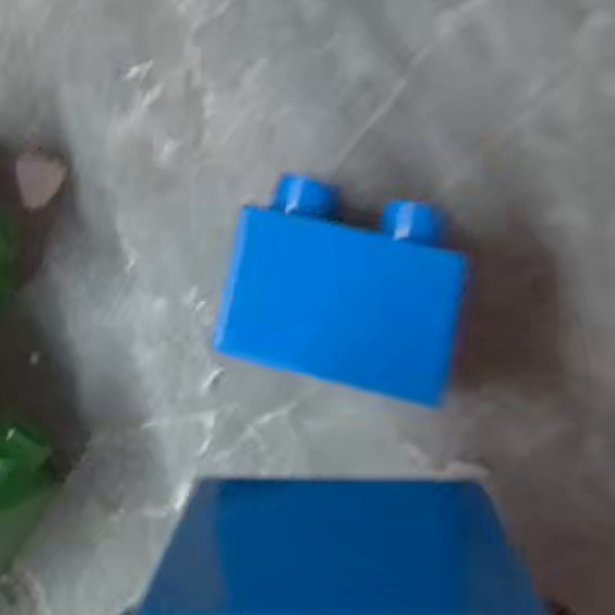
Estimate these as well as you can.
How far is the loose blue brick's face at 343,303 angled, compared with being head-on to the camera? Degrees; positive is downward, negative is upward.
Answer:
0
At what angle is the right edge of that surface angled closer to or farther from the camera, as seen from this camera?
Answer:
closer by 2 deg
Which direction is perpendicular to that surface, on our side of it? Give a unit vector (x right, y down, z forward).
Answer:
(-0.07, 0.00, -1.00)
